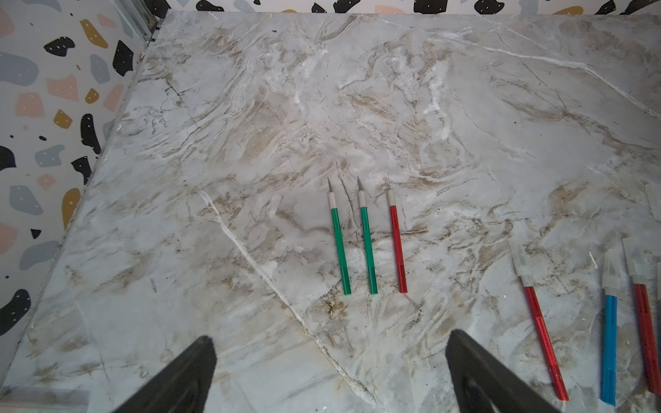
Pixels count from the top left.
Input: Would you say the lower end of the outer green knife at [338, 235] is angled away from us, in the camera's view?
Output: no
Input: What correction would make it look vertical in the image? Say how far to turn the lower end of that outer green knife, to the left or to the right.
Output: turn it left by 9°
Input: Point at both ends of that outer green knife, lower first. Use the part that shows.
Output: [348, 294] and [328, 178]
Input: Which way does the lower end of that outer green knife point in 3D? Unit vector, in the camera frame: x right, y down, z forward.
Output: [0.16, 0.91, -0.39]
